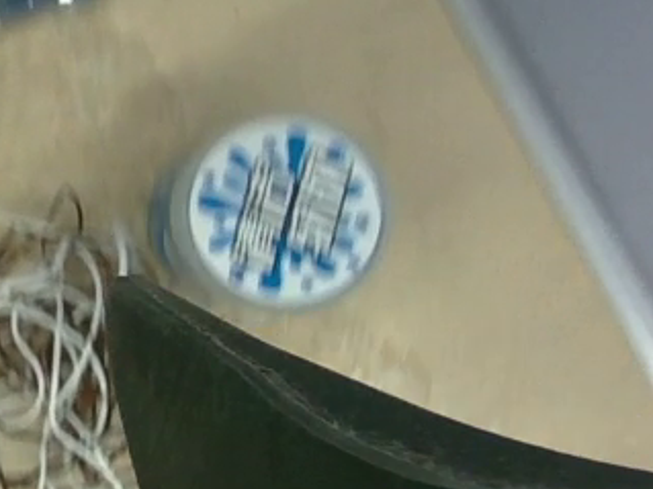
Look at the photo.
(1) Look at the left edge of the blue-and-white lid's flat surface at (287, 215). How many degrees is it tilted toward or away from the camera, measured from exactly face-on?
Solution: toward by 15 deg
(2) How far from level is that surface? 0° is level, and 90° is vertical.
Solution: 2 deg
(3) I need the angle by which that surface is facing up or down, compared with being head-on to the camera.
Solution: up by 2 deg
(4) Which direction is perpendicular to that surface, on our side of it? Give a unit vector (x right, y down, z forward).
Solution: (0.29, 0.00, -0.96)
